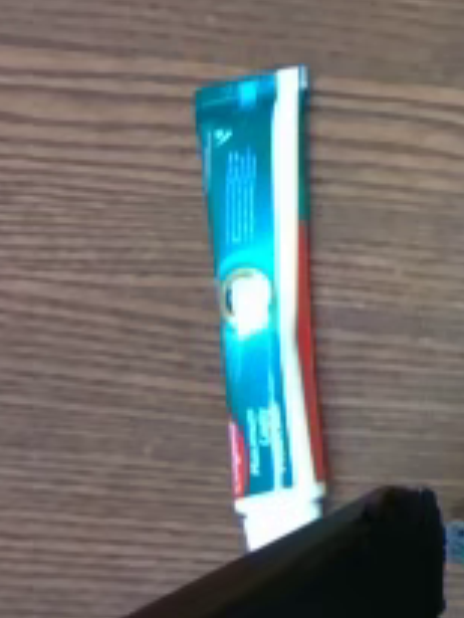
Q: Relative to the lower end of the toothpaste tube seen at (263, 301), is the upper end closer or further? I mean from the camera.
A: Further.
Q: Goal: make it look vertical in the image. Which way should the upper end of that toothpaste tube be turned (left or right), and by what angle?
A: Turn it 5 degrees right.
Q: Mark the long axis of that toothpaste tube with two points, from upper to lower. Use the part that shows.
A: (243, 67) and (284, 540)
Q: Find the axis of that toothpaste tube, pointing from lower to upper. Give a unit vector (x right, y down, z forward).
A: (-0.09, -0.98, 0.20)
